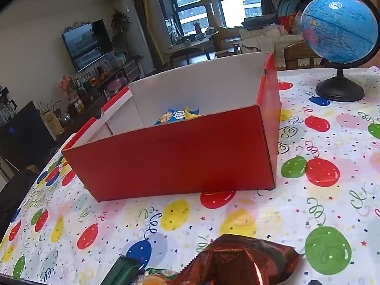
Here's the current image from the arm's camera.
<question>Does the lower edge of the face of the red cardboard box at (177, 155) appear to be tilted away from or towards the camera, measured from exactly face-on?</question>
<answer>away</answer>
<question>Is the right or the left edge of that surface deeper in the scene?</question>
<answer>left</answer>
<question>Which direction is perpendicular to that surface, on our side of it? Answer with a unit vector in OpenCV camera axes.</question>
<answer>(-0.25, 0.64, -0.73)</answer>
